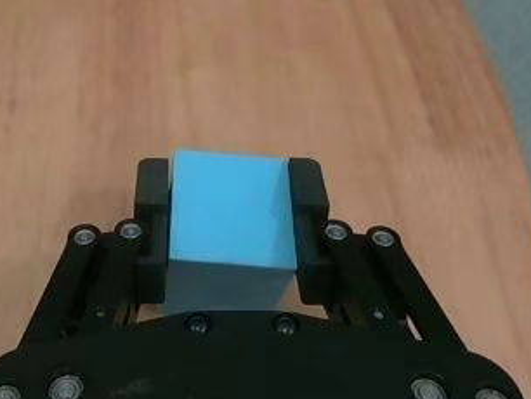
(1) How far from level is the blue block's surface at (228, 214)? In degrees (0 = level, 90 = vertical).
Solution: 3°
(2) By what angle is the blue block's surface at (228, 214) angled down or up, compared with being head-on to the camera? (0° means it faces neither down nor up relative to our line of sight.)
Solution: up by 29°
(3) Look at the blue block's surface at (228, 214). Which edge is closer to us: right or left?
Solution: the left edge
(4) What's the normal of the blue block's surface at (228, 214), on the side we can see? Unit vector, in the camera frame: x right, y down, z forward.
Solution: [0.21, -0.50, -0.84]
